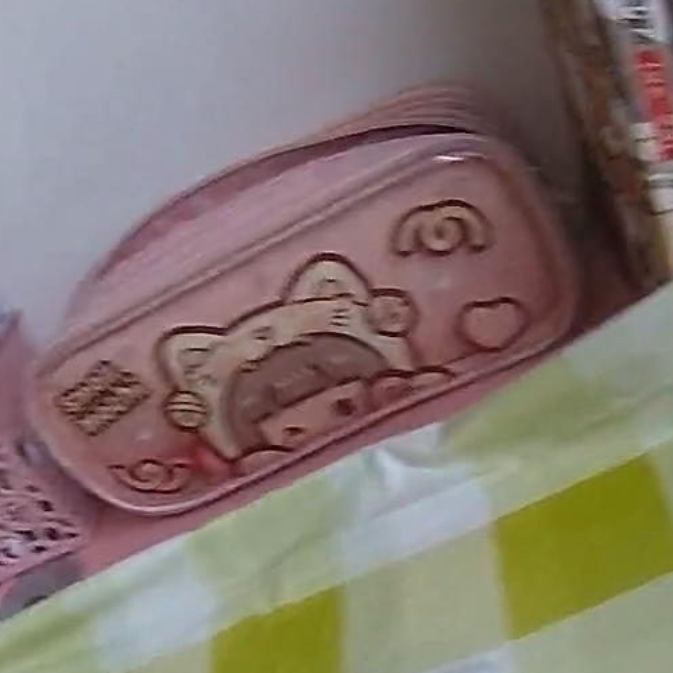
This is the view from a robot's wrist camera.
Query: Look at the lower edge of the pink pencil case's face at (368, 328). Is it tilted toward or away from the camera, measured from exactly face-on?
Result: away from the camera
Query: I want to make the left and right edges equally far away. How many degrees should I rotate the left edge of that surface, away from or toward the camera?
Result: turn it away from the camera by 3°
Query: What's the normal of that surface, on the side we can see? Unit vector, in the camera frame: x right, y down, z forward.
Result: (0.02, 0.39, -0.92)
